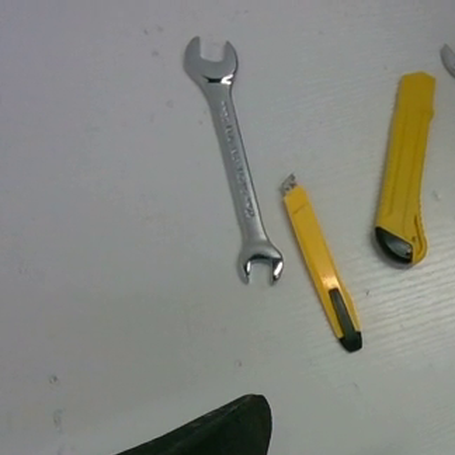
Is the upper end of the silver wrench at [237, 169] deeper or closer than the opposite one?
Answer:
Deeper
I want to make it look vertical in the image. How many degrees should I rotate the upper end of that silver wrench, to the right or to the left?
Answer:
Turn it to the right by 14°
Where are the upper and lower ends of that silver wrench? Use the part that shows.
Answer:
[203, 36] and [267, 284]
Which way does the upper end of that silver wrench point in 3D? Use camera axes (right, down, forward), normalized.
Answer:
[-0.20, -0.93, 0.29]
